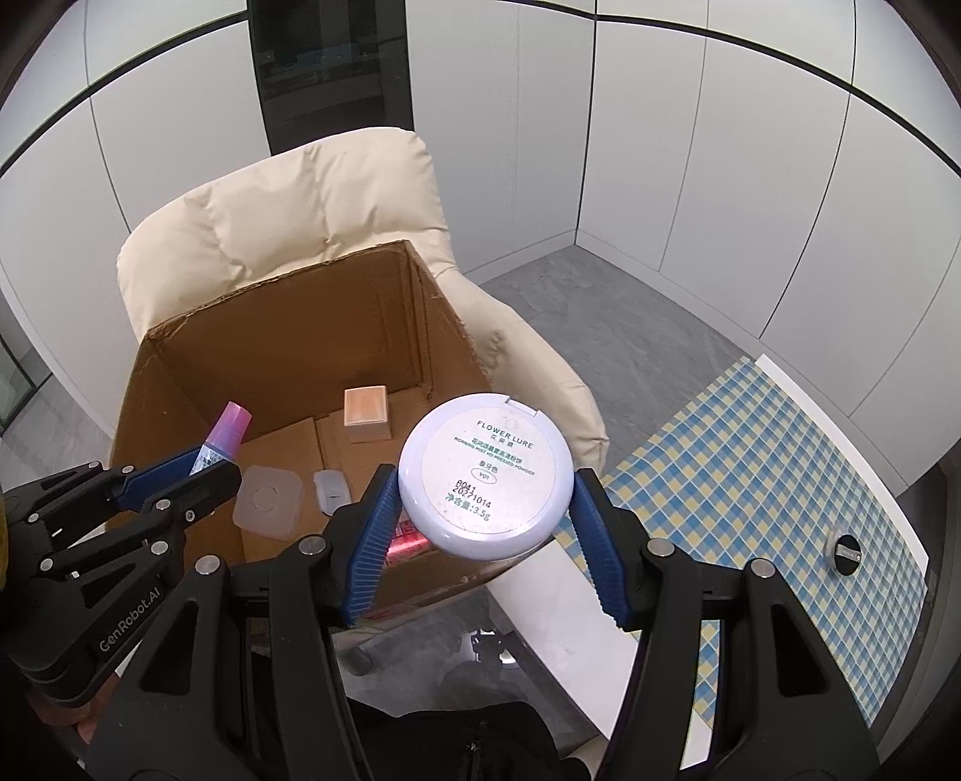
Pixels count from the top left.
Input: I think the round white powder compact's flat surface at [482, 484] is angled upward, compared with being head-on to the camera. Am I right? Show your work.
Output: Normal (right, down, forward): x=-0.01, y=-0.50, z=-0.86
Result: Yes
